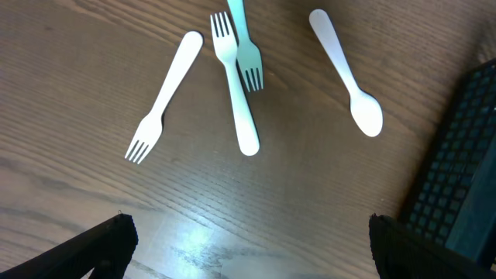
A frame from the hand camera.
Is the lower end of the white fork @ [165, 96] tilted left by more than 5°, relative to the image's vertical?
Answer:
yes
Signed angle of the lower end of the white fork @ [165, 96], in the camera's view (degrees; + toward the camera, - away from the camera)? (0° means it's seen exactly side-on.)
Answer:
2
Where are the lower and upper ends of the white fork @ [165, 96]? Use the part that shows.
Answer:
[133, 162] and [196, 31]
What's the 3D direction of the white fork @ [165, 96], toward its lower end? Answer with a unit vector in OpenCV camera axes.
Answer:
(-0.43, 0.90, -0.02)
